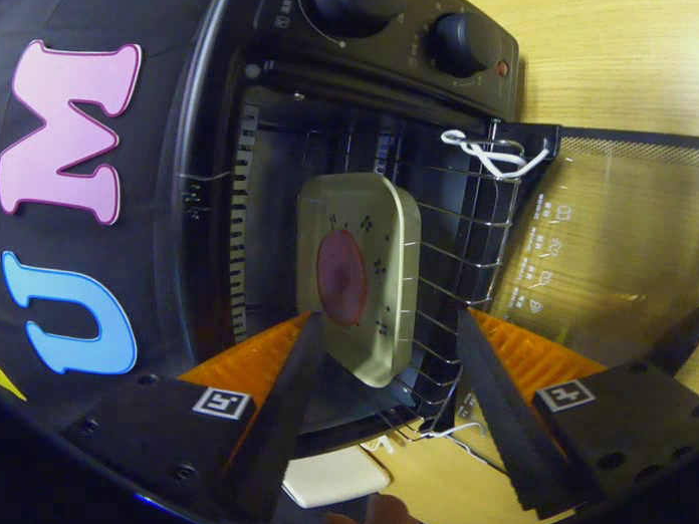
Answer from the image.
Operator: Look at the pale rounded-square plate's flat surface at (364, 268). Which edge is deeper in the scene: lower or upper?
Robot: The lower edge
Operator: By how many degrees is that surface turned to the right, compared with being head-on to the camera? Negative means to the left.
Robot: -57
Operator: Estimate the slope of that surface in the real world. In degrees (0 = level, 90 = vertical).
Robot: 1 deg
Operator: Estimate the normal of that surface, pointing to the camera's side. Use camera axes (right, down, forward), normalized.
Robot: x=-0.86, y=0.10, z=-0.51
